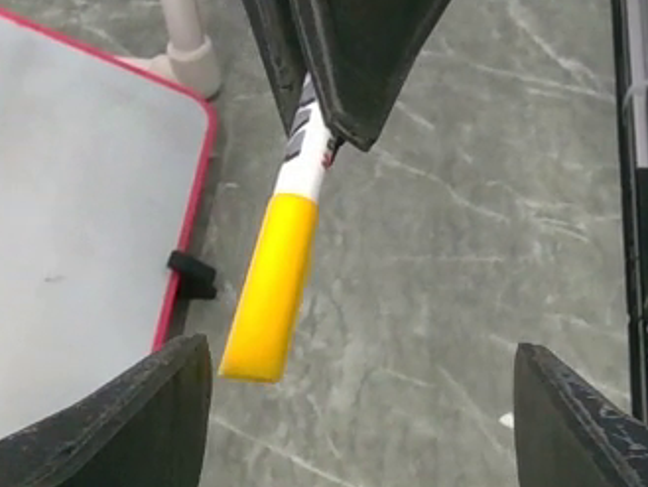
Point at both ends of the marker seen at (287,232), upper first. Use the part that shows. (327,83) and (247,382)
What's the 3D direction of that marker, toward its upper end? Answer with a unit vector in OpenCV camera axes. (0.21, -0.85, 0.48)
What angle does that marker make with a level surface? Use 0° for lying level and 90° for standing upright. 6°
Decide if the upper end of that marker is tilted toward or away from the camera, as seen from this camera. away
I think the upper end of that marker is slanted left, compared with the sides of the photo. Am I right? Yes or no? no
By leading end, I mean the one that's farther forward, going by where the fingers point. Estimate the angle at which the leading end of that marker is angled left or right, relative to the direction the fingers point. 9° right
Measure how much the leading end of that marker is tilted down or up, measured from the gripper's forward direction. 10° up
